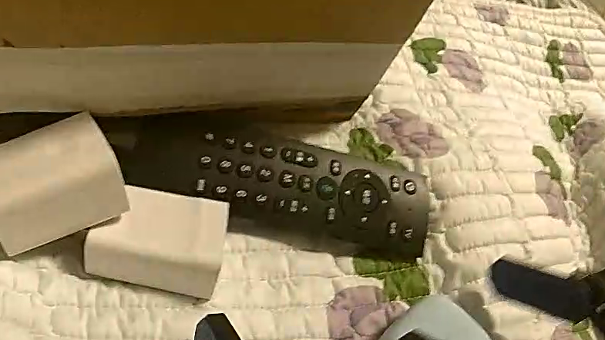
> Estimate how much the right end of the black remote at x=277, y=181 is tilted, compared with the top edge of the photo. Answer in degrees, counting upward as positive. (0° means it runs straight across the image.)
-17
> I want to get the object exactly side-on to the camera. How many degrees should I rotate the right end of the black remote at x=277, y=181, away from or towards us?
turn it towards us by 14°
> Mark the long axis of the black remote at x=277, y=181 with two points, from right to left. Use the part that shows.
x=428, y=229 and x=122, y=138
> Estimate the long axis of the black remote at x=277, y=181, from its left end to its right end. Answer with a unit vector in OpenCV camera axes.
[0.93, 0.27, 0.25]
